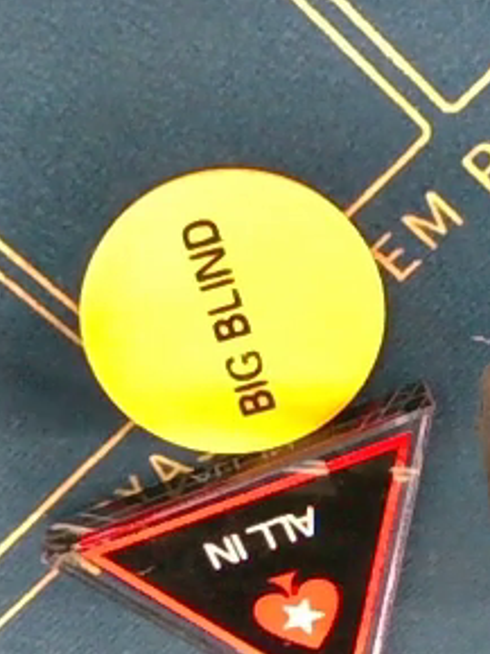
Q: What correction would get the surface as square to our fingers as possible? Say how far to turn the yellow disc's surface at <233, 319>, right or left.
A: Turn it left by 1 degree.
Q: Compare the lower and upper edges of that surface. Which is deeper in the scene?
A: Lower.
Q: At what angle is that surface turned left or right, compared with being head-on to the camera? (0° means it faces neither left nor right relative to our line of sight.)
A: Right by 2 degrees.
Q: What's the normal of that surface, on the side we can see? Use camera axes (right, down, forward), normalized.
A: (0.04, 0.37, -0.93)
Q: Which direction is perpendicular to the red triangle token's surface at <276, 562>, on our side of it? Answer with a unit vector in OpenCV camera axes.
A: (0.02, 0.37, -0.93)
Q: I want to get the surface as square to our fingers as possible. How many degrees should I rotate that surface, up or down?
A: Turn it down by 28 degrees.
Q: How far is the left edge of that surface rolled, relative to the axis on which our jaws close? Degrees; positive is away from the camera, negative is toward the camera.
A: 1
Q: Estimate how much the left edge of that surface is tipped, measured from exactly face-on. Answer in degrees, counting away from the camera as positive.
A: -3
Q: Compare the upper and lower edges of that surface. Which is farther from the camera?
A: Lower.
